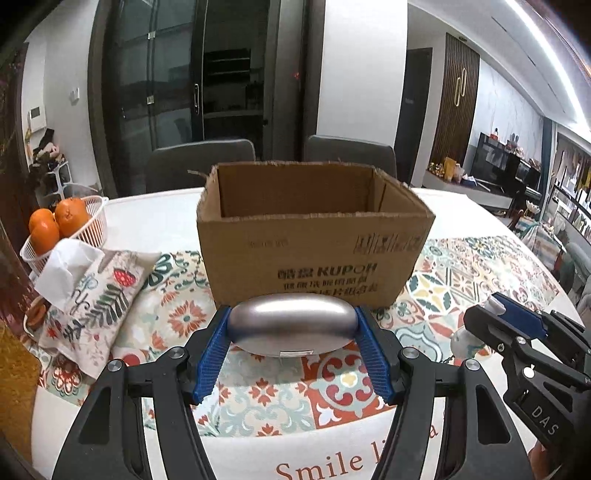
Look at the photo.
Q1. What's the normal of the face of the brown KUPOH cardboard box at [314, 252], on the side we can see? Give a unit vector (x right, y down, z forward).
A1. x=0.16, y=0.59, z=-0.79

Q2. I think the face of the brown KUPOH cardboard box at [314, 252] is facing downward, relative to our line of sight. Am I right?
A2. Yes

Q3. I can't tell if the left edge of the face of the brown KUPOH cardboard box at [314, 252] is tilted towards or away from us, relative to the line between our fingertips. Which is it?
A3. Towards

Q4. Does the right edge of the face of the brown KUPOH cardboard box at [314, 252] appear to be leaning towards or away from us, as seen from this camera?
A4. Away

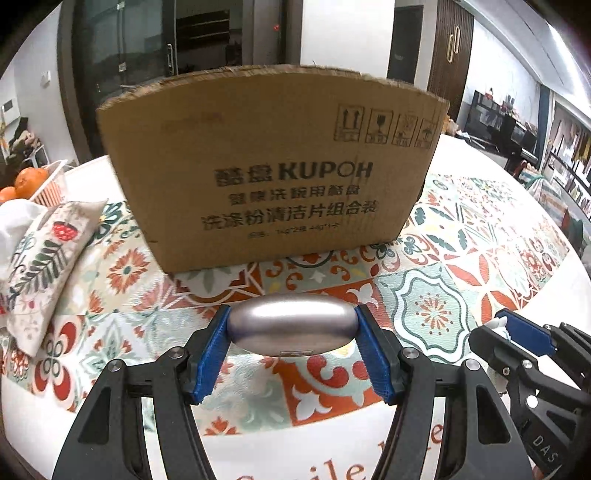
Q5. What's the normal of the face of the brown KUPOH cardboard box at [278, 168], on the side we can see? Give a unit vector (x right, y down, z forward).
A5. x=0.22, y=0.72, z=-0.66

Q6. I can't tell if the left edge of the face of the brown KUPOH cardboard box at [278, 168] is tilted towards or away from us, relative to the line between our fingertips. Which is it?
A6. Towards

